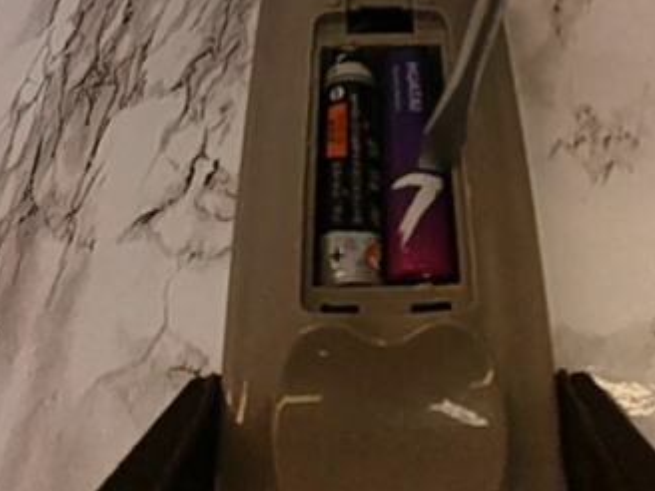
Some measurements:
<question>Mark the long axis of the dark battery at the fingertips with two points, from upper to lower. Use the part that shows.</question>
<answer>[349, 55] and [349, 285]</answer>
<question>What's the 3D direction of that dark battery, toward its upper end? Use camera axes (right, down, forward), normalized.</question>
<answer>[0.02, -0.92, 0.40]</answer>
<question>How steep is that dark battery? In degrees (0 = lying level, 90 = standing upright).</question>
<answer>3 degrees</answer>
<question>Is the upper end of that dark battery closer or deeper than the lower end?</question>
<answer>Deeper</answer>
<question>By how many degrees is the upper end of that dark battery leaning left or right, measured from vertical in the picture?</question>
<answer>0 degrees</answer>
